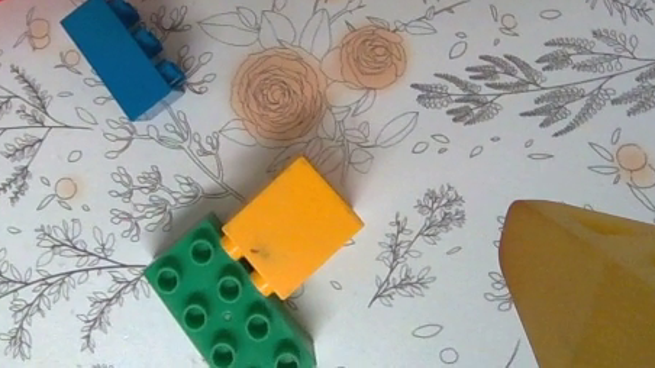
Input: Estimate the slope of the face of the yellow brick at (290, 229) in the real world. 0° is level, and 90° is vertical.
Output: 1°
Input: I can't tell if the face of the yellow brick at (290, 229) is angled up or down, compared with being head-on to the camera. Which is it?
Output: Down
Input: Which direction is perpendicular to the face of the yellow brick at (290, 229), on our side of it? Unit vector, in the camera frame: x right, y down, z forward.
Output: x=0.07, y=0.12, z=-0.99
